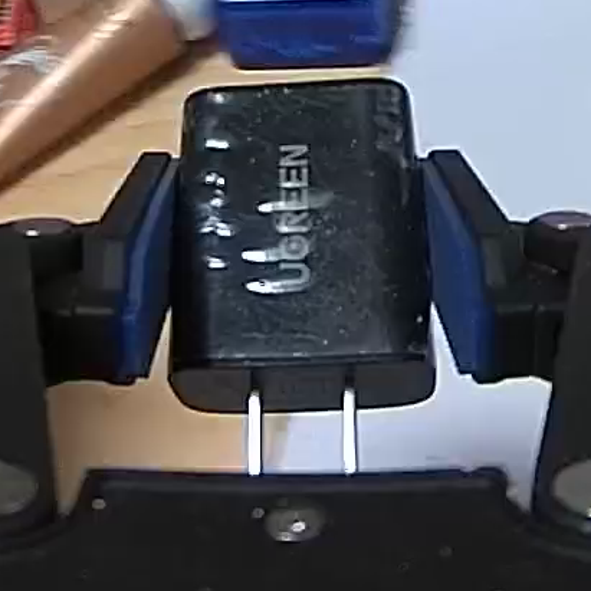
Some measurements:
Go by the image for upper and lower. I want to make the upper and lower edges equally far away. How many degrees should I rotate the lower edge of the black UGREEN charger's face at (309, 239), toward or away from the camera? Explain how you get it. Normal (right, down, forward): x=-0.04, y=-0.40, z=-0.91
Result: turn it away from the camera by 27 degrees
